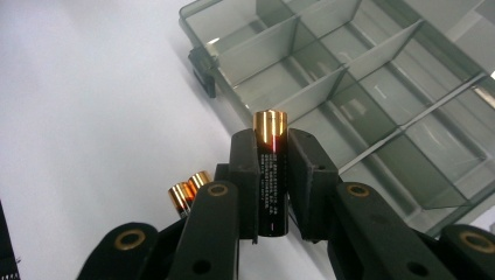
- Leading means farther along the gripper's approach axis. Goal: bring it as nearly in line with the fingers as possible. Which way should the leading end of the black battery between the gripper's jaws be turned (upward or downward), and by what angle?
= Turn it down by 64 degrees.
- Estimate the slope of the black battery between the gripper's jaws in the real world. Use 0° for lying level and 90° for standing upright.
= 10 degrees.
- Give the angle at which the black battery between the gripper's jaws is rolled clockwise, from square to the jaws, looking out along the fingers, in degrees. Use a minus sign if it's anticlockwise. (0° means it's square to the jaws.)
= 0
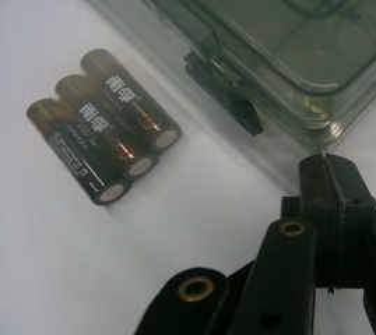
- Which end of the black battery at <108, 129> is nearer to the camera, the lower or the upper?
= Lower.
